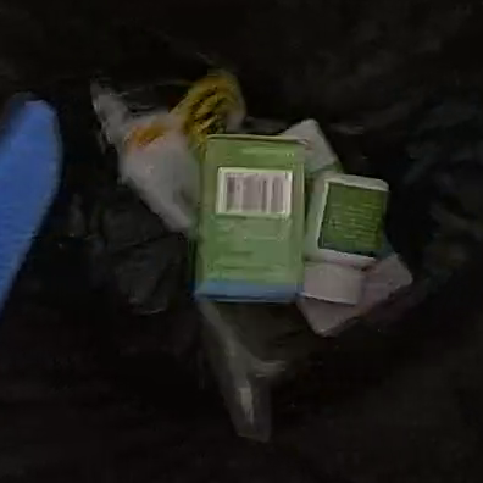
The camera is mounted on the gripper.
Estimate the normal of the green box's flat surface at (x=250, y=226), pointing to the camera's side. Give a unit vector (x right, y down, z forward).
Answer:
x=0.05, y=0.20, z=-0.98
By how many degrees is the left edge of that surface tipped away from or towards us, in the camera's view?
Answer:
Towards by 4°
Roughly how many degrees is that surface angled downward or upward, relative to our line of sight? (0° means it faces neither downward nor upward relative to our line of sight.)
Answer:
Down by 11°
